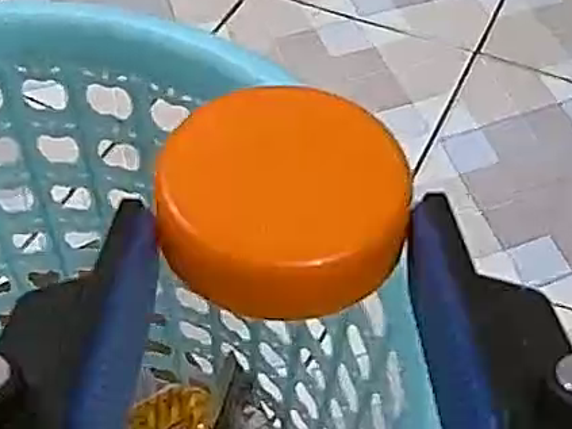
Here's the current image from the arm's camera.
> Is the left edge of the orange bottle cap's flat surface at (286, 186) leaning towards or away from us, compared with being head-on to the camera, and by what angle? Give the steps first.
Normal (right, down, forward): x=0.02, y=-0.61, z=-0.79
Result: Towards by 2 degrees
